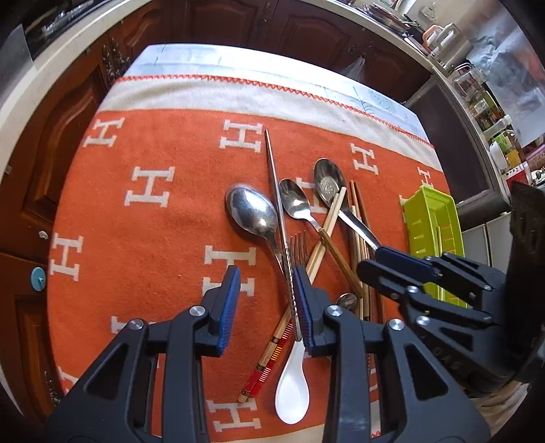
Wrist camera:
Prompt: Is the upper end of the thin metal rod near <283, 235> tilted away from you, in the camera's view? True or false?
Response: true

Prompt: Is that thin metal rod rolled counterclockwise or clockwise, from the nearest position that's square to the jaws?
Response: CCW

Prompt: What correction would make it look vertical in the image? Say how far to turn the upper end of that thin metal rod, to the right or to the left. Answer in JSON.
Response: {"turn": "right", "degrees": 9}

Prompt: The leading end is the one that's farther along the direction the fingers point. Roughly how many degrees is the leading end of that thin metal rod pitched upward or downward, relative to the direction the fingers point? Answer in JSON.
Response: {"direction": "up", "degrees": 55}

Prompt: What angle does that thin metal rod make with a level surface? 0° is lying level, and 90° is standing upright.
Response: 1°

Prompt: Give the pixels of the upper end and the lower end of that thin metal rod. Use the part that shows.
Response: <266, 129> and <297, 341>

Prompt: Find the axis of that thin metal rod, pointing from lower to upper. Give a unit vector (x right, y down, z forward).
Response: x=-0.13, y=-0.95, z=0.29

